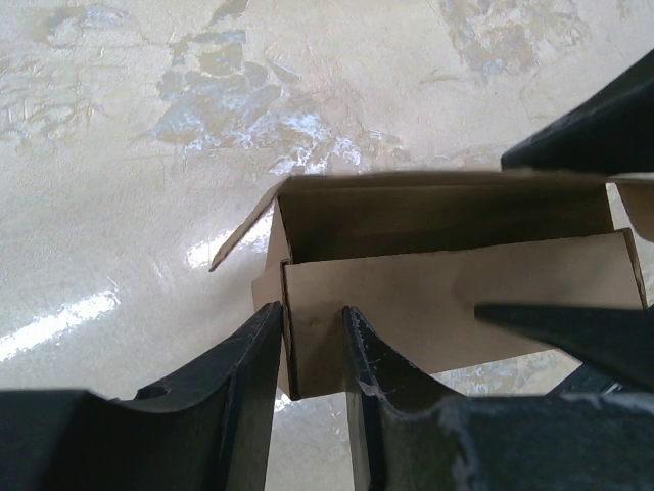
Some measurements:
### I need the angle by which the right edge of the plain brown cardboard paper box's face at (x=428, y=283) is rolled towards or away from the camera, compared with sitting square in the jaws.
away by 15 deg

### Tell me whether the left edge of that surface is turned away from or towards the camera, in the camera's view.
towards

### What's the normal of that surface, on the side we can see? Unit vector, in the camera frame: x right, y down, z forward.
x=0.25, y=-0.17, z=-0.95

